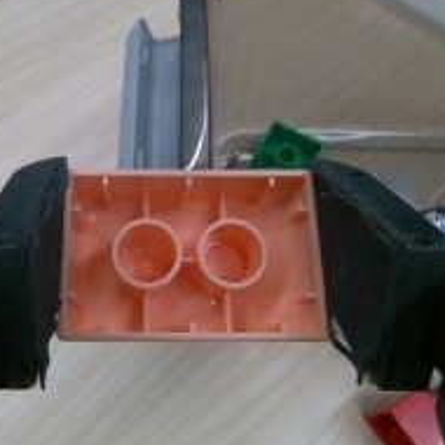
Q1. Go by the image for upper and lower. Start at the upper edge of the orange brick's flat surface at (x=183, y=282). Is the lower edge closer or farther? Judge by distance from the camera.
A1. closer

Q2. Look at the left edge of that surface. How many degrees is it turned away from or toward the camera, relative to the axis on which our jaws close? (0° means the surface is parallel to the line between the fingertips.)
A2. away by 2 deg

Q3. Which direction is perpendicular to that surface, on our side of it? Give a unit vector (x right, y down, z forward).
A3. (0.11, -0.27, -0.96)

